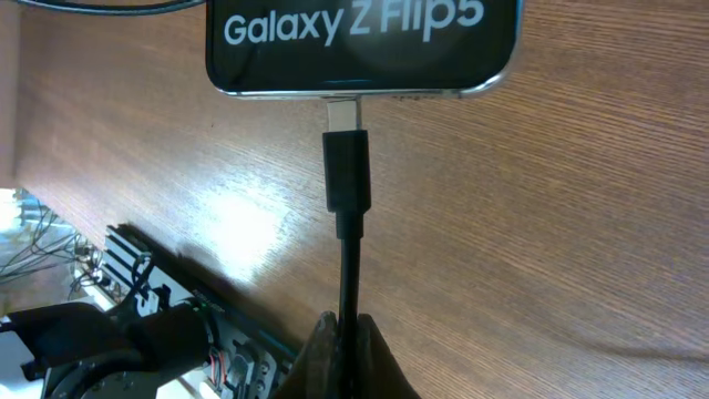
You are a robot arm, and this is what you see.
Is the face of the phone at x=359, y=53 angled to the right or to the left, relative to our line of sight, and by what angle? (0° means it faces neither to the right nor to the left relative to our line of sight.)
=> 21 deg to the left.
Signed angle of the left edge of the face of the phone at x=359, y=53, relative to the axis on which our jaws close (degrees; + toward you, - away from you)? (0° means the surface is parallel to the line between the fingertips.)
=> -22
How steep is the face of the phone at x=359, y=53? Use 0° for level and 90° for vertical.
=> 9 deg.
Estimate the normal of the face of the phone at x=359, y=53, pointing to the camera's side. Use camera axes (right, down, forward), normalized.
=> (-0.37, 0.12, -0.92)
